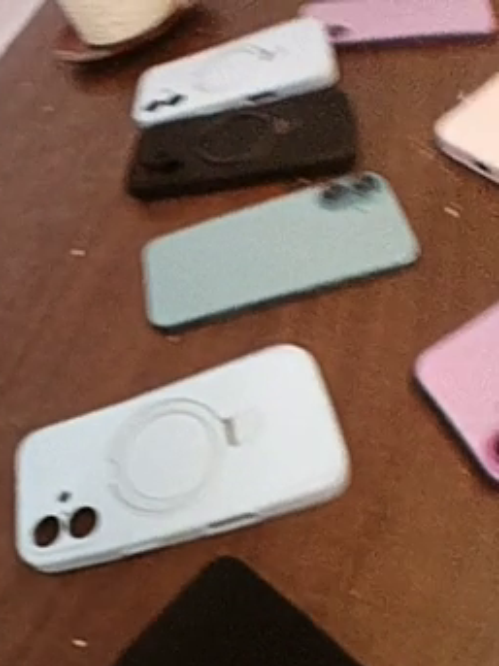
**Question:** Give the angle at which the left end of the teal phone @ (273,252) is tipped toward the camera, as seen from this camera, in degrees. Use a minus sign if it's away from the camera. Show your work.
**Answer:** Ends: left (139,291); right (409,215)
Axis, right to left (right, down, forward): x=-0.96, y=0.25, z=0.13
Result: -4

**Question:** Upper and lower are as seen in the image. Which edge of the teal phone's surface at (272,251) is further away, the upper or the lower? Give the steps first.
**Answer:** Normal (right, down, forward): x=-0.26, y=-0.62, z=-0.74
Result: upper

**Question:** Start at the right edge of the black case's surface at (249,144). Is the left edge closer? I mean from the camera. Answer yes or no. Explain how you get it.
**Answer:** Normal (right, down, forward): x=-0.25, y=-0.61, z=-0.75
Result: no

